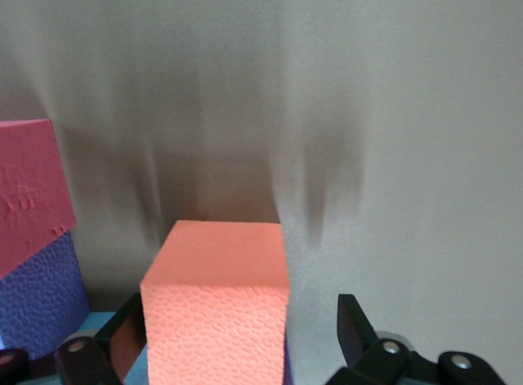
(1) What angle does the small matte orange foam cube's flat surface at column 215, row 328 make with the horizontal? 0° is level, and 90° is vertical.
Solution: 1 degree
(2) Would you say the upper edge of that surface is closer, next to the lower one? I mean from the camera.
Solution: yes
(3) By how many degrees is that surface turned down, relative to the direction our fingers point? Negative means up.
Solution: 13
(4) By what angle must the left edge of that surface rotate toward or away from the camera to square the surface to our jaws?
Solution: turn it away from the camera by 1 degree
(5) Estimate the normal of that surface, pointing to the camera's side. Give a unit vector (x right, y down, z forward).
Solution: x=0.00, y=0.31, z=-0.95
